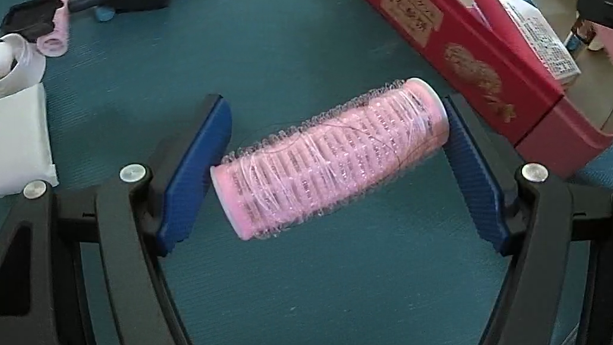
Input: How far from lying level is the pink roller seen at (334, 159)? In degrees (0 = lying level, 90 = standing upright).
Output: 2°
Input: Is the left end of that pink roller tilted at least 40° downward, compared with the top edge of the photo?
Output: No
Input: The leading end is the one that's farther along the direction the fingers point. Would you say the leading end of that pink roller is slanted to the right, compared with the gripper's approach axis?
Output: Yes
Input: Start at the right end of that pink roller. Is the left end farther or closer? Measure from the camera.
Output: Closer
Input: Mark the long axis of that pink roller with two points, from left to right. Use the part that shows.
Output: (224, 211) and (439, 98)
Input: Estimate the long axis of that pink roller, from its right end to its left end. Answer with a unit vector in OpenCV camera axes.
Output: x=-0.88, y=0.46, z=-0.09
